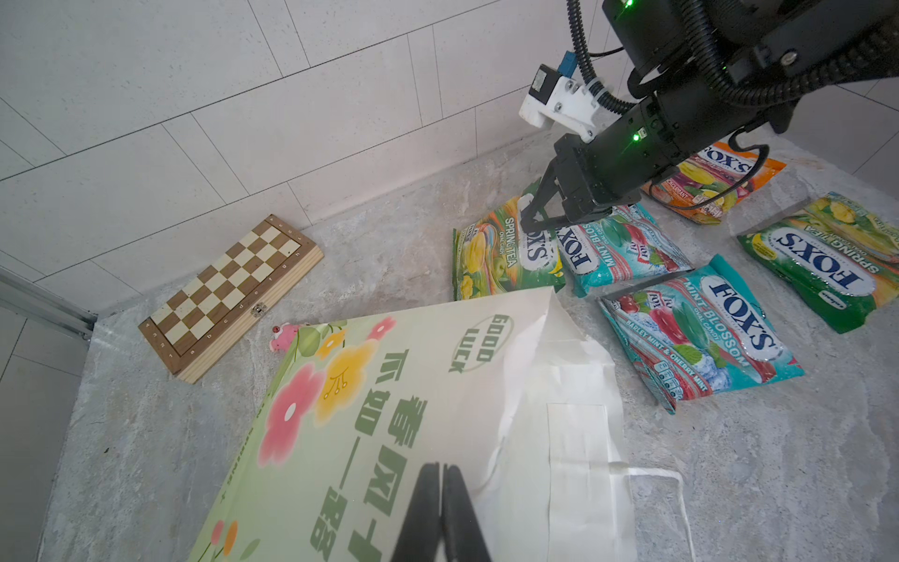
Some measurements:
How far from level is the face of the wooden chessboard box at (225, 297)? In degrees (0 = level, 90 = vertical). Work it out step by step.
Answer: Normal (right, down, forward): (-0.09, -0.58, -0.81)
Up: (-0.10, -0.58, -0.81)
Result: 1 degree
